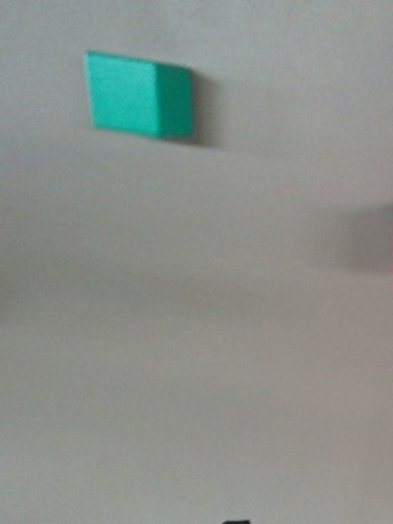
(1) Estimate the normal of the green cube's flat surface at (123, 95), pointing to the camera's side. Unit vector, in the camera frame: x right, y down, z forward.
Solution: [-0.43, 0.25, -0.87]
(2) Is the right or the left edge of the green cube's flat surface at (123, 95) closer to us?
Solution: right
